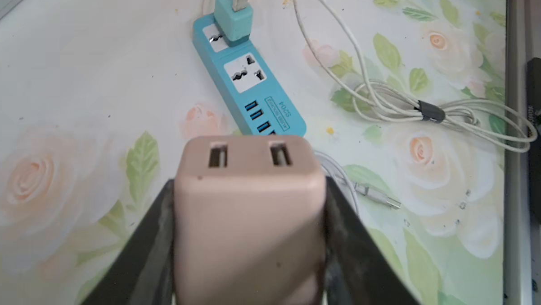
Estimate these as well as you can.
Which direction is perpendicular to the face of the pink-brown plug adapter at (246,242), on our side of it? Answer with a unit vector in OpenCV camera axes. [0.11, 0.43, -0.90]
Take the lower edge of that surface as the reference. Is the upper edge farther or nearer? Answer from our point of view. nearer
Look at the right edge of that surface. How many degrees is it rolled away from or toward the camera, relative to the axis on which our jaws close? away by 3°
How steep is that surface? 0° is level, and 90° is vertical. 43°
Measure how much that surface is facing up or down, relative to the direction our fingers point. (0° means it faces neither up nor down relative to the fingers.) up by 23°
